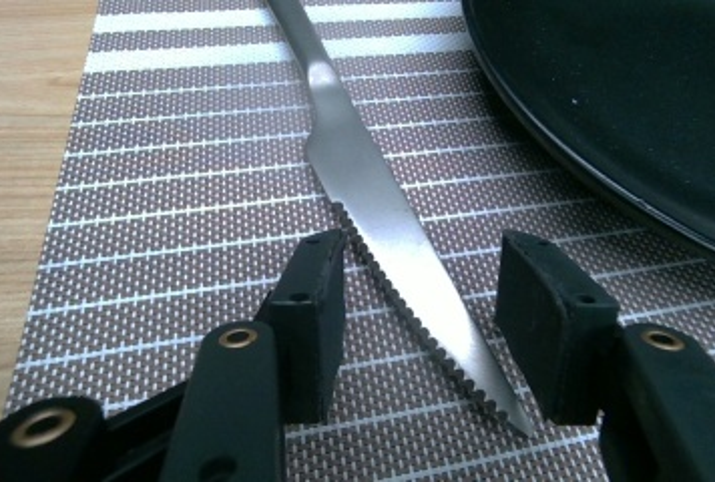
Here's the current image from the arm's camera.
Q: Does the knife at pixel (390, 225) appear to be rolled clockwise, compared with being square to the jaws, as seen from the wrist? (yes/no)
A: no
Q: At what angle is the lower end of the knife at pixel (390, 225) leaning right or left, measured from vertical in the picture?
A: 28° right
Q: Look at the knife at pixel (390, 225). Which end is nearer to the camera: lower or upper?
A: lower
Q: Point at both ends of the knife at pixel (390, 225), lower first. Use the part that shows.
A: (506, 445) and (270, 0)
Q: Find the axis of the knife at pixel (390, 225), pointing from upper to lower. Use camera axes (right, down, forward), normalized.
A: x=0.38, y=0.80, z=-0.47
